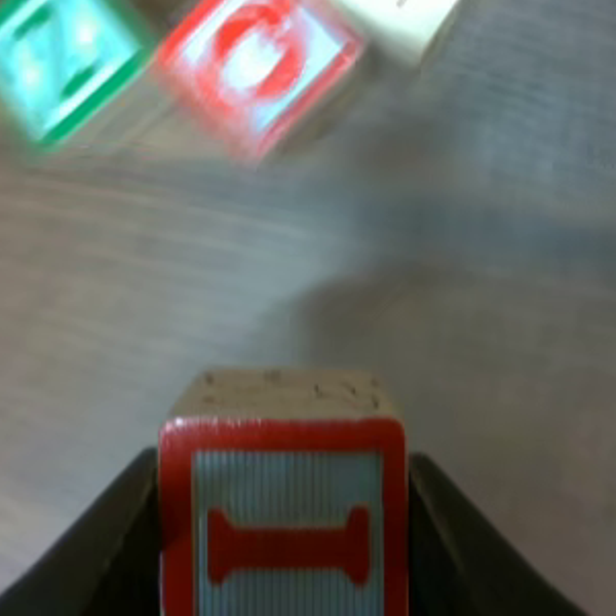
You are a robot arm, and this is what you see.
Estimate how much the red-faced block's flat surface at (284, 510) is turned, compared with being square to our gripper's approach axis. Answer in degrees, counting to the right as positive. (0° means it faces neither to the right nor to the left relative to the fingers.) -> 0
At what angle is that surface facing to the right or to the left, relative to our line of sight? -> 0 degrees
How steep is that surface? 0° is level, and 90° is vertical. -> 10 degrees
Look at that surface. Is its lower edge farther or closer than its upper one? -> Farther
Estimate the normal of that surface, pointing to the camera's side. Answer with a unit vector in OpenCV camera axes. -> [0.03, 0.10, -0.99]
